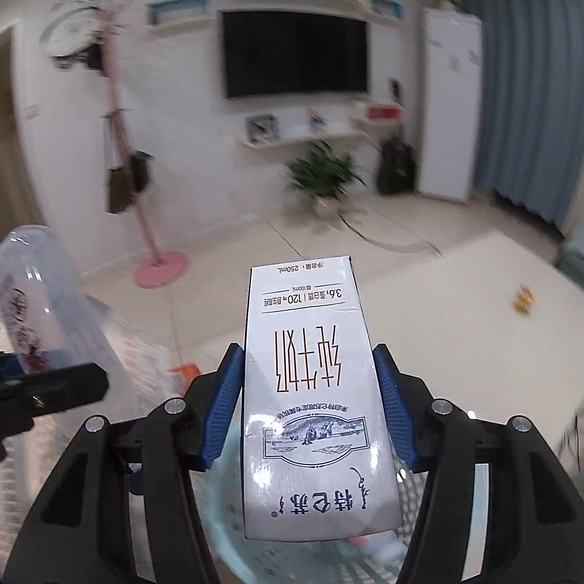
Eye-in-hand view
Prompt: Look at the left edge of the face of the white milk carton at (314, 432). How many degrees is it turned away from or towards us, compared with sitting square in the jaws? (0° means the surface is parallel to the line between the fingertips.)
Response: 4 degrees away

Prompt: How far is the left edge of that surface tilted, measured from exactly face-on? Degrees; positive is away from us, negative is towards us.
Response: 3

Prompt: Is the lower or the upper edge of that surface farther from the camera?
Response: Upper

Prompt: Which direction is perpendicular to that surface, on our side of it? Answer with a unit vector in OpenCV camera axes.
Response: (-0.11, -0.69, -0.71)

